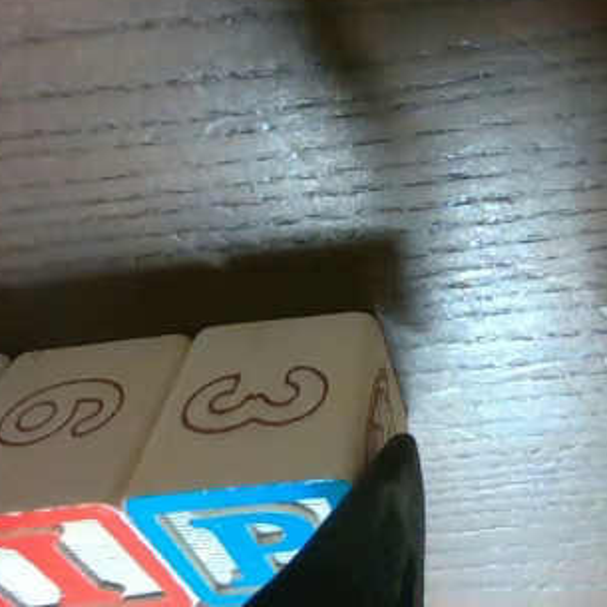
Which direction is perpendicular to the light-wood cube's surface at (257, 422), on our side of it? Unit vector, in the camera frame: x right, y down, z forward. x=-0.27, y=-0.73, z=-0.63
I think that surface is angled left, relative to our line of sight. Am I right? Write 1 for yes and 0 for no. 1
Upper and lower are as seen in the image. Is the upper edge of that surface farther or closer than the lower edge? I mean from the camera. farther
